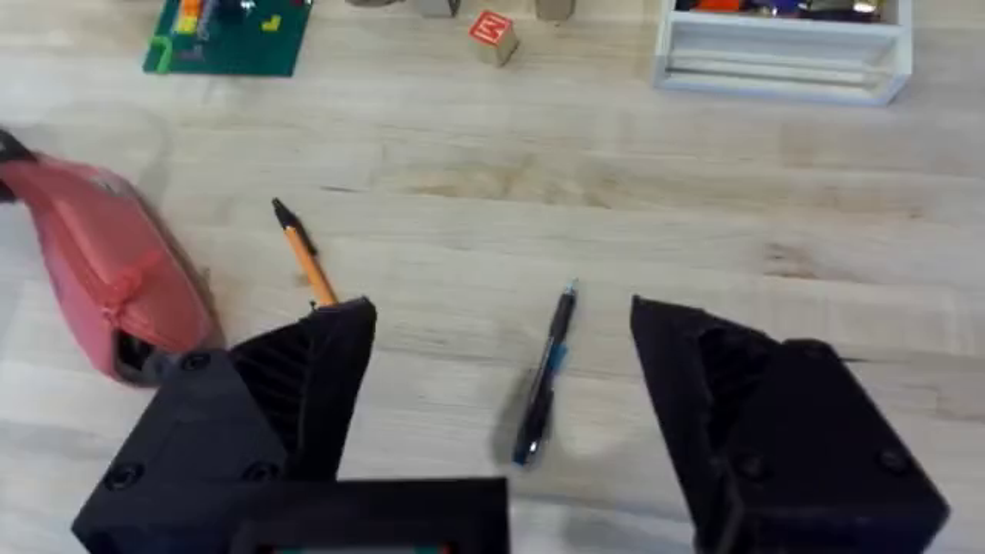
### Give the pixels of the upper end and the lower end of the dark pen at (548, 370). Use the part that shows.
(572, 279) and (523, 466)

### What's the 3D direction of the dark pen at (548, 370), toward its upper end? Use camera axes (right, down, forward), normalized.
x=0.28, y=-0.93, z=0.22

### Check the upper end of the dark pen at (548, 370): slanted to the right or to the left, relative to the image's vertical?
to the right

